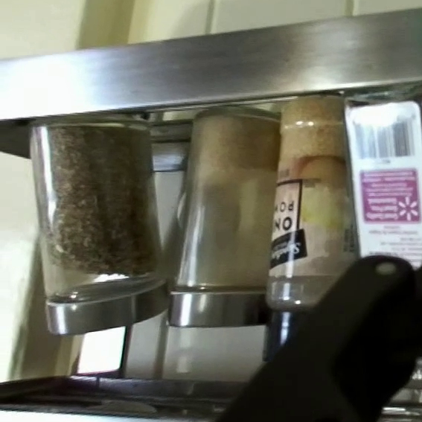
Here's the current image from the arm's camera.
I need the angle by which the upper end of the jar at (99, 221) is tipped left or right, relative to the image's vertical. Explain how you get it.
Ends: upper (91, 116); lower (107, 329)
Result: 4° left

